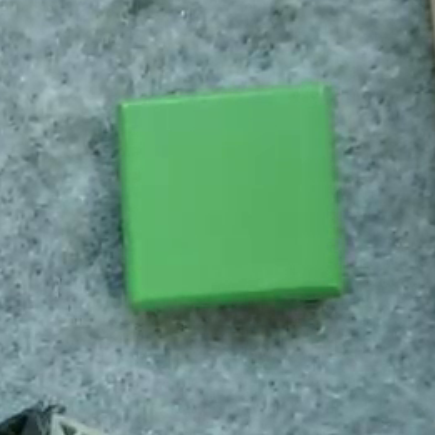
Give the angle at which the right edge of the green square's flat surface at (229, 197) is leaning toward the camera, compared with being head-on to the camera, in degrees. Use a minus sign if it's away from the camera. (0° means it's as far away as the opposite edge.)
-5
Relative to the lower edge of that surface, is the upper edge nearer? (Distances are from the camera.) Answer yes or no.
no
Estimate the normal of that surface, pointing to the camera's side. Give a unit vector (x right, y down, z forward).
x=0.06, y=-0.19, z=-0.98
